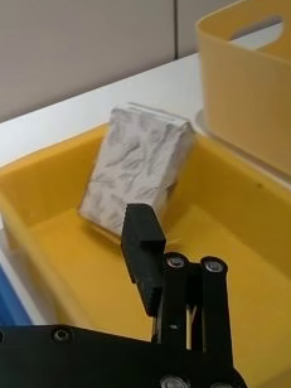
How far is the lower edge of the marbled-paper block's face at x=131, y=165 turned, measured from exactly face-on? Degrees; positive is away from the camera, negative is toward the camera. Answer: -7
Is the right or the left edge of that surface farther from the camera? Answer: The left edge
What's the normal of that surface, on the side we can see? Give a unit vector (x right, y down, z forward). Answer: [-0.35, -0.07, -0.93]
